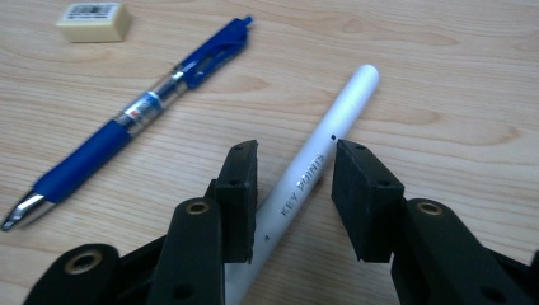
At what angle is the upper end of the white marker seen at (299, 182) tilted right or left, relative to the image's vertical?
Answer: 31° right.
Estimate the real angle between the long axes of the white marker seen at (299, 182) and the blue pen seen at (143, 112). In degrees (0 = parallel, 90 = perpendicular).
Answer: 5°.
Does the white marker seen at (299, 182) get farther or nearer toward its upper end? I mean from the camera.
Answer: Farther.
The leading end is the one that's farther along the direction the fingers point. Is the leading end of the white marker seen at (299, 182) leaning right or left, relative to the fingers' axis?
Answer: Right.
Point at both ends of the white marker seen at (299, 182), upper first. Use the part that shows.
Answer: (370, 65) and (225, 303)
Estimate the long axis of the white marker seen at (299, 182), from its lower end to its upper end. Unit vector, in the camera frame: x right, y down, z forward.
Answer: [0.53, -0.75, 0.40]
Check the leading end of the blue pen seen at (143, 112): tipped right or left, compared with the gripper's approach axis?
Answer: Right.
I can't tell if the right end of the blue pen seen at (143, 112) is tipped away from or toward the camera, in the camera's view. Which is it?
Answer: Away.
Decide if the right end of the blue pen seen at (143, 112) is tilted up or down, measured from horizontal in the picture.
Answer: Up.
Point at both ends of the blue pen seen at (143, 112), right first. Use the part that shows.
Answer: (253, 21) and (2, 228)
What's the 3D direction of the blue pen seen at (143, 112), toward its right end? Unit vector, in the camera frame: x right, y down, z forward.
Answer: [0.59, -0.70, 0.40]
